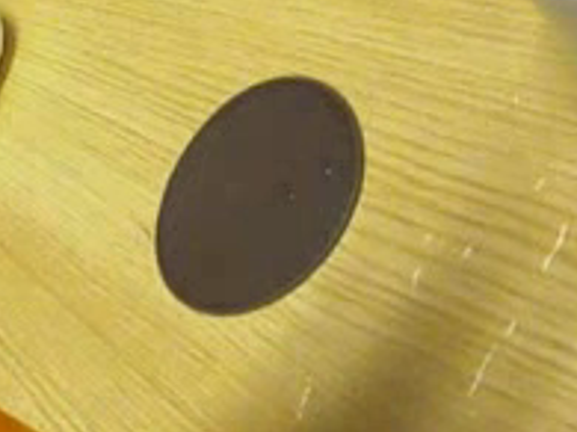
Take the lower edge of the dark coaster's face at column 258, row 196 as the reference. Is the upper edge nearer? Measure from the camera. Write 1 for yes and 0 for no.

0

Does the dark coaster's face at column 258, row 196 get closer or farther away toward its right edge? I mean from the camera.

closer

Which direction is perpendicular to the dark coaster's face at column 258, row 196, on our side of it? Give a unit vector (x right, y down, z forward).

x=-0.51, y=-0.27, z=-0.82

